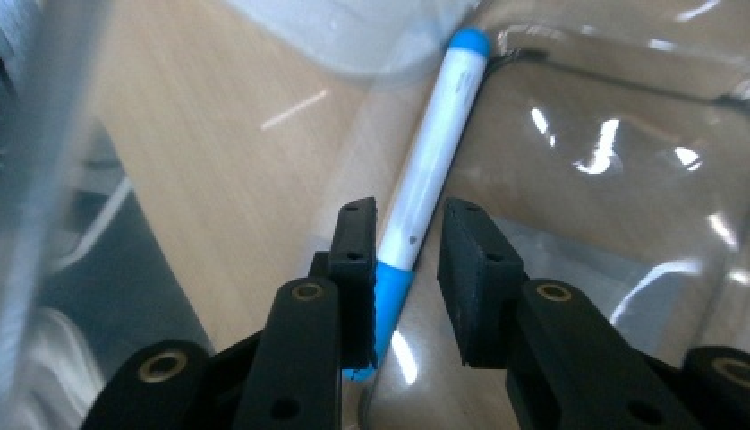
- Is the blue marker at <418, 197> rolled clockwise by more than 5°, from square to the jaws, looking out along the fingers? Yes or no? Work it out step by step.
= Ends: upper <472, 28>; lower <367, 356>
Axis, lower to upper (right, down, forward): [0.30, -0.95, -0.08]
Fingers: [-0.02, -0.31, 0.95]
Result: Yes
